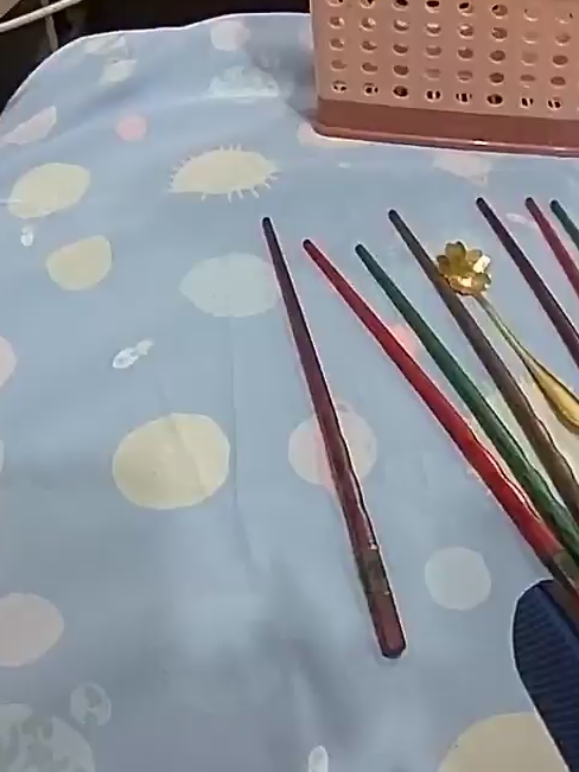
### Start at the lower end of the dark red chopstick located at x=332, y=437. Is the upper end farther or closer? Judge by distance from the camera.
Farther.

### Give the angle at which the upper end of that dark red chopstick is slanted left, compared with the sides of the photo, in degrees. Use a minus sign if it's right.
16

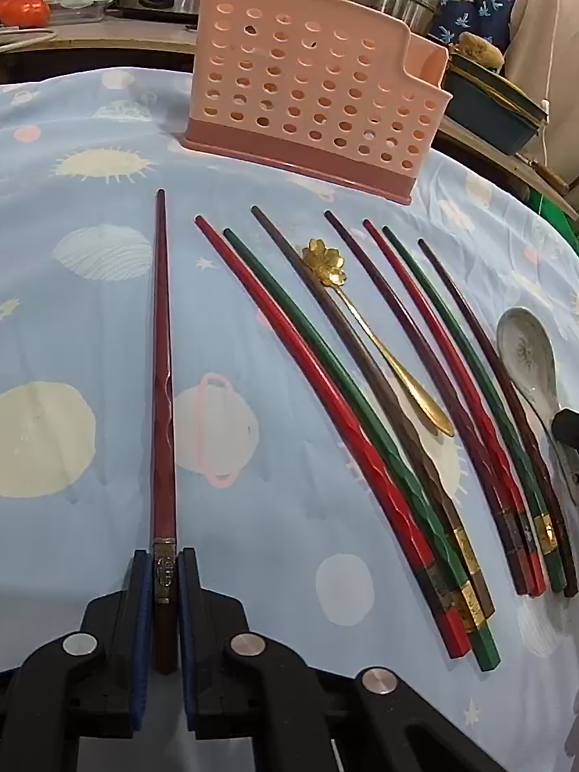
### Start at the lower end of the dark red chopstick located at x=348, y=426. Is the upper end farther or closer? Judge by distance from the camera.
Farther.

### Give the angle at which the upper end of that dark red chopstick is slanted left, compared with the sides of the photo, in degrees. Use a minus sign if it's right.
31

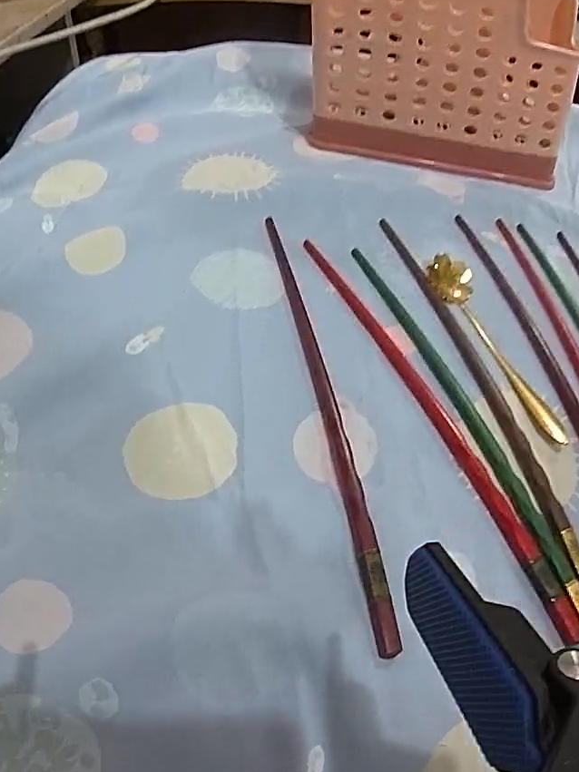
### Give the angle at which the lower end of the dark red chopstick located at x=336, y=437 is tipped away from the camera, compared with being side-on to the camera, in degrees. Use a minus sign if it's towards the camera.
-35

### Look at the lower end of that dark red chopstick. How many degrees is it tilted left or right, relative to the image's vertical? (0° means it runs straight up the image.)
16° right.

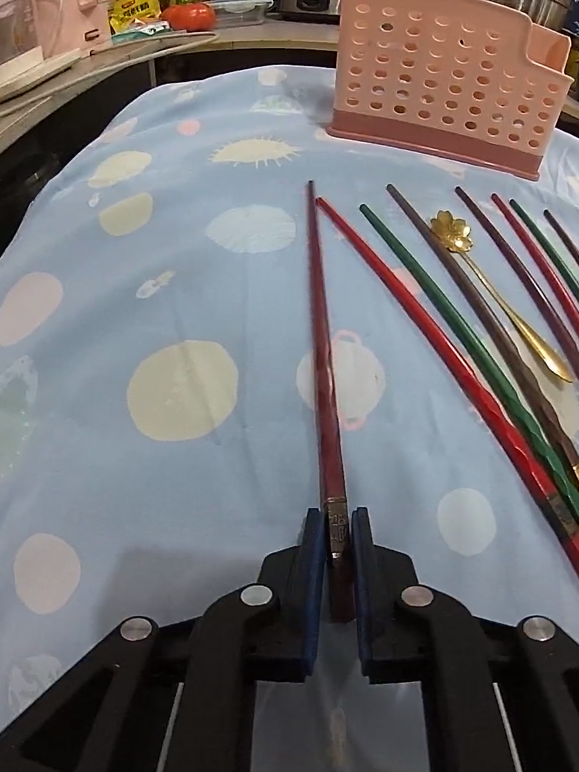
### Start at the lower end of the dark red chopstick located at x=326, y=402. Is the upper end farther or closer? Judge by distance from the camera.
Farther.

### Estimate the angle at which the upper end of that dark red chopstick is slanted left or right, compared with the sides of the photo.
5° left.

